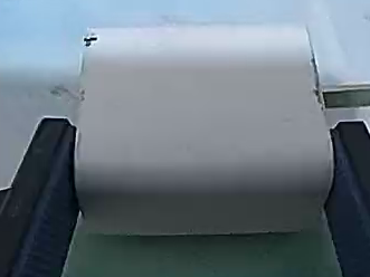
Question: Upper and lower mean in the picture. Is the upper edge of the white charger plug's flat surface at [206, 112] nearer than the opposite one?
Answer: no

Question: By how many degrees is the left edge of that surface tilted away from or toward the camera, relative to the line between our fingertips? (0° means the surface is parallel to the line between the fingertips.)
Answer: away by 1 degree

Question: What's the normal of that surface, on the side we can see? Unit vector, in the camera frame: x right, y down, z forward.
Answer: (-0.01, -0.52, -0.85)

